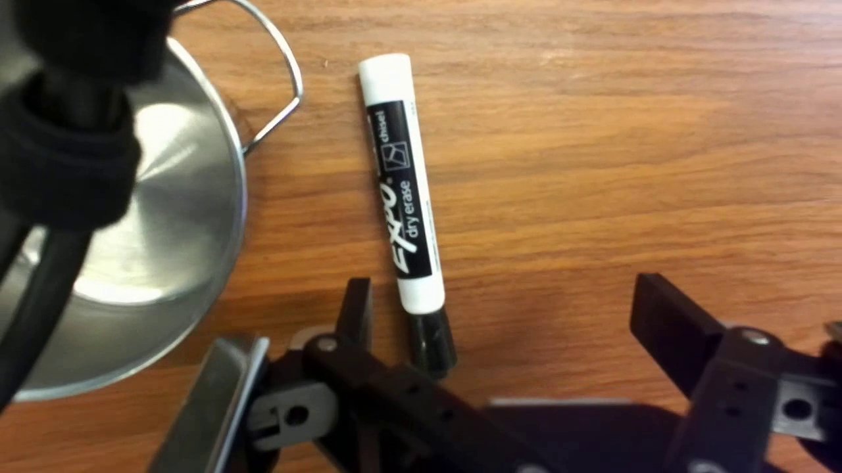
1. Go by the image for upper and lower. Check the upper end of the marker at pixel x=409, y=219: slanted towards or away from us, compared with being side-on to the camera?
towards
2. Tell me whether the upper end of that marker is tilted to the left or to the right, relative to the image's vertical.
left
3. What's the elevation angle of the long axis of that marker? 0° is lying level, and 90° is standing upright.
1°
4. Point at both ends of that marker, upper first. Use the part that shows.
x=381, y=55 and x=436, y=379
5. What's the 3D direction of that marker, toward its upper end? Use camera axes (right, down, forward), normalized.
(-0.16, -0.97, -0.18)
